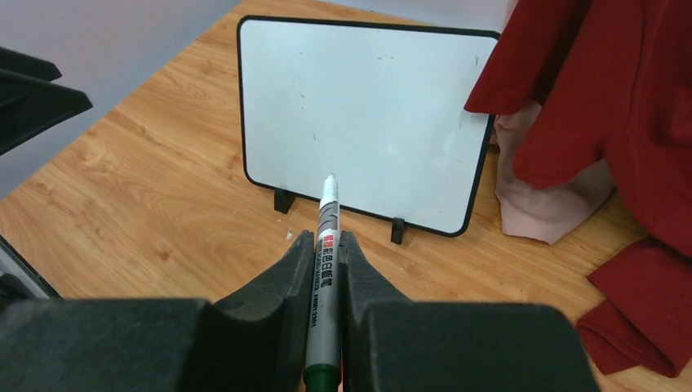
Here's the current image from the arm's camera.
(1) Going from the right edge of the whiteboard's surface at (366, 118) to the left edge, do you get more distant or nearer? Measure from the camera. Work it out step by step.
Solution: Normal (right, down, forward): [-0.41, 0.37, -0.84]
Result: more distant
